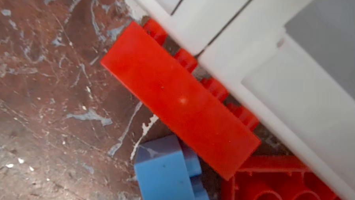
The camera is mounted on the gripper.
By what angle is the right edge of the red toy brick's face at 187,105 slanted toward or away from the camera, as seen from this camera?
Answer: 6° away.
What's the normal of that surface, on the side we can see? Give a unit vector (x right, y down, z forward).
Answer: (0.07, 0.08, -0.99)
